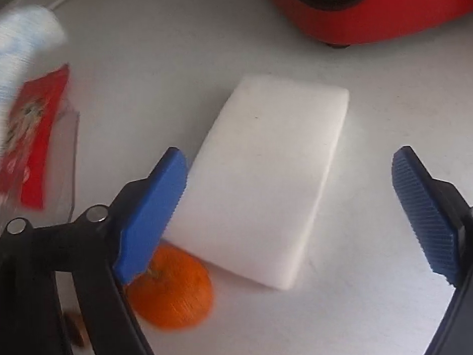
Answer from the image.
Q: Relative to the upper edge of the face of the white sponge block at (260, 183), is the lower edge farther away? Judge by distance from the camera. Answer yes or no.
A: No.
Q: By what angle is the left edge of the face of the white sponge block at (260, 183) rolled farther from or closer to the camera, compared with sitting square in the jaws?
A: 8 degrees farther from the camera.
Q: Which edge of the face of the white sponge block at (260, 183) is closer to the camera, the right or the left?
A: The right edge.
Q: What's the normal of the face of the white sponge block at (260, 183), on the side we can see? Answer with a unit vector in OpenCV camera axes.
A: [-0.27, -0.31, -0.91]
